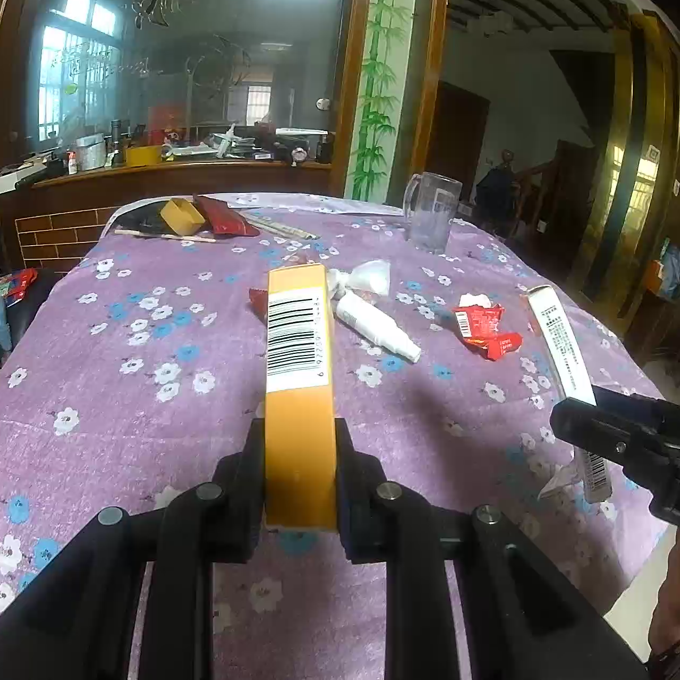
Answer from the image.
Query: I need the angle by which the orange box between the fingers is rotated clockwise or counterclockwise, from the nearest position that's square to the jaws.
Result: 0 degrees
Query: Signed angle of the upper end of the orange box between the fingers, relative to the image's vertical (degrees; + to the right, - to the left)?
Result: 0
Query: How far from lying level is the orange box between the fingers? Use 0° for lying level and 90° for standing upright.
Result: 23 degrees
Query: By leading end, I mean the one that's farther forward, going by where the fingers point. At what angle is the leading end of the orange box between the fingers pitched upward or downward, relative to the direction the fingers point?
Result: upward by 46 degrees
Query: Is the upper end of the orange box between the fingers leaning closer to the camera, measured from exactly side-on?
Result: no
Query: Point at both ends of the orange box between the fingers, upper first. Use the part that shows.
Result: (298, 264) and (300, 530)
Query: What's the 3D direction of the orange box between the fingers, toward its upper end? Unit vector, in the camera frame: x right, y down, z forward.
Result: [-0.06, -0.87, 0.49]
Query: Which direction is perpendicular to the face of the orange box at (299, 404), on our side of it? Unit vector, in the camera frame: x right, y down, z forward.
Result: [-0.14, -0.48, -0.87]
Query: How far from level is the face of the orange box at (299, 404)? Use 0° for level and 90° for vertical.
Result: 30 degrees
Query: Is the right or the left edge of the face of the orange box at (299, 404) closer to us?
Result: the right edge
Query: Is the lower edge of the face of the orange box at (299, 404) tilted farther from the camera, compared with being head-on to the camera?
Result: no
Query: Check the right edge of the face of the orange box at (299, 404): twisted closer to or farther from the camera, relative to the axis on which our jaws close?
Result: closer to the camera
